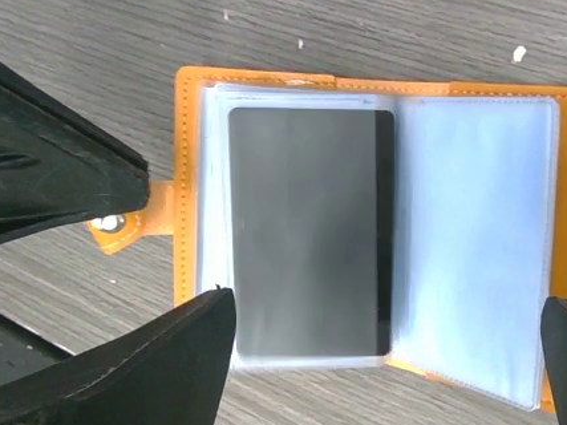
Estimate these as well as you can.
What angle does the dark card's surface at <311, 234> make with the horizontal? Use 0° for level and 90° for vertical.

24°.

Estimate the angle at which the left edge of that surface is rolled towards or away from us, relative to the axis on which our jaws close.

4° towards us.

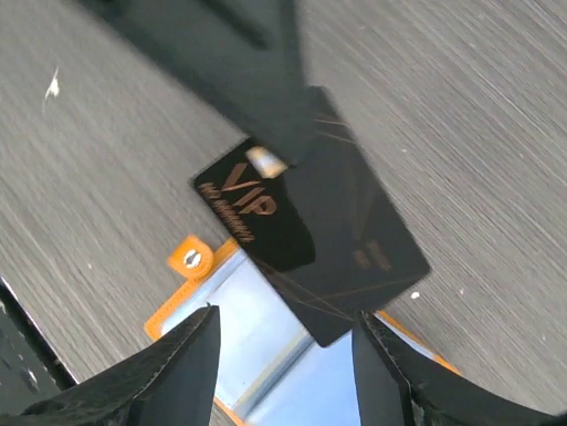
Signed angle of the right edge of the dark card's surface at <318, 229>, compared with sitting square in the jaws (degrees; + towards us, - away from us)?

-15

